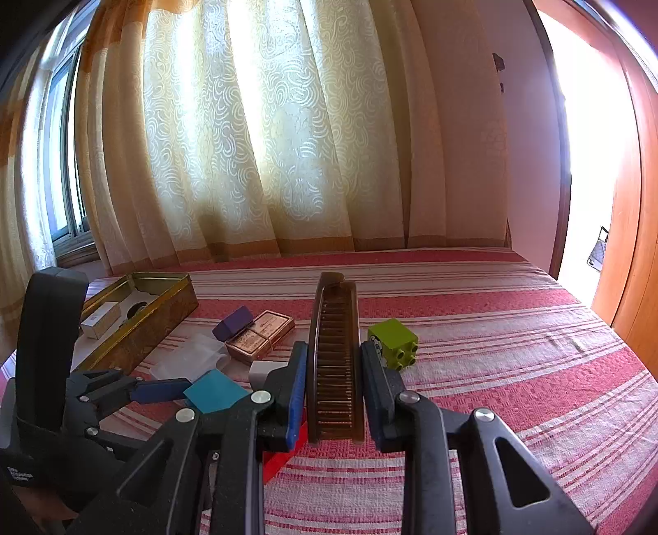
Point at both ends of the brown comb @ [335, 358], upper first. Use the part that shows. [335, 272] and [334, 443]
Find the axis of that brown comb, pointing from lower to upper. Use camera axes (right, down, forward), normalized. (0.02, -0.69, 0.72)
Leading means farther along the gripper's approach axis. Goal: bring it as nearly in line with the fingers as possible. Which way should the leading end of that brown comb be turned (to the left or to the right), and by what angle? Turn it to the left by 1 degree.
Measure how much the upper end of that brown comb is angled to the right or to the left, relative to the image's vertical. 0 degrees.
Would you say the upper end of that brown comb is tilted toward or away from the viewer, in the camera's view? Away from the viewer.
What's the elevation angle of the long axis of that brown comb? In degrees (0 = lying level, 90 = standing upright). 21 degrees.
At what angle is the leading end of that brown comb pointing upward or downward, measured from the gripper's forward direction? Upward by 32 degrees.
